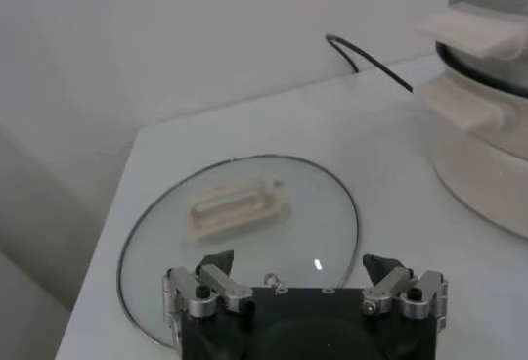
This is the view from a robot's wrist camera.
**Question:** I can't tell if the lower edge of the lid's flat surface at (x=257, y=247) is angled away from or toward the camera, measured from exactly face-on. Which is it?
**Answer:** toward

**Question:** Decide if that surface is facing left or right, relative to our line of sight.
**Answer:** left

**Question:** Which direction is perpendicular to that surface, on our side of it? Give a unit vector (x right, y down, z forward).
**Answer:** (-0.21, -0.73, -0.65)

